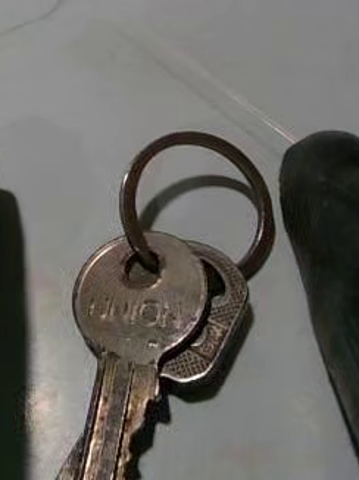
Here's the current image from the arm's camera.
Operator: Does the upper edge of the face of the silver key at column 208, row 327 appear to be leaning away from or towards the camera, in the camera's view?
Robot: away from the camera
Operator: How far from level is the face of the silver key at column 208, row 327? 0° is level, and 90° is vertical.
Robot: 5 deg
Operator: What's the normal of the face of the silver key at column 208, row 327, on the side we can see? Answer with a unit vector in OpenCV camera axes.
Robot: (-0.03, -0.52, -0.85)
